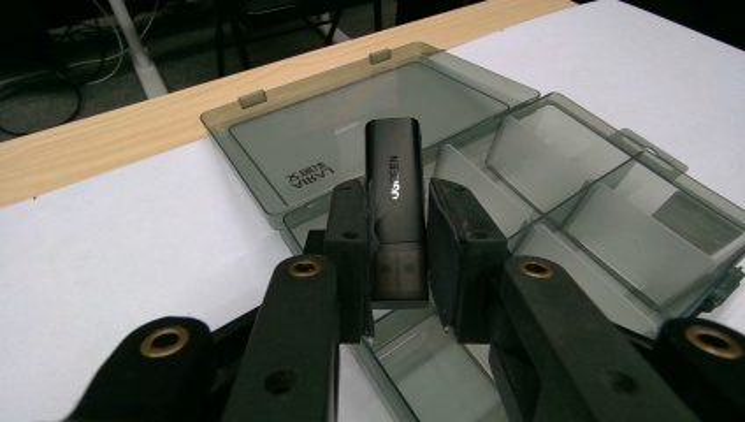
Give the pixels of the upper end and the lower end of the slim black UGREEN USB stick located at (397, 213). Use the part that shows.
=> (395, 119) and (399, 307)
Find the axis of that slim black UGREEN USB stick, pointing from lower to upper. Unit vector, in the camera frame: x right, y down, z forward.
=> x=0.00, y=-0.95, z=0.32
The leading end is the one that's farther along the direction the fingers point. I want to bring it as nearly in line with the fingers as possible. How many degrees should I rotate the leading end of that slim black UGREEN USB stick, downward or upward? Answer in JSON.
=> {"turn": "down", "degrees": 54}
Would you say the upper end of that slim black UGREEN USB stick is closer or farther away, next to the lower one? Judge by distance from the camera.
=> farther away
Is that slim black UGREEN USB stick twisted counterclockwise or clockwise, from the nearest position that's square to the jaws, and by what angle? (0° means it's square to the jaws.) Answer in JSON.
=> {"direction": "none", "degrees": 0}
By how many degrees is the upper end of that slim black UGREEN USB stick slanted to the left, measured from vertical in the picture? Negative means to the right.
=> 1
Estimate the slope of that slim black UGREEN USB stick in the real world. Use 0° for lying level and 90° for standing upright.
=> 20 degrees
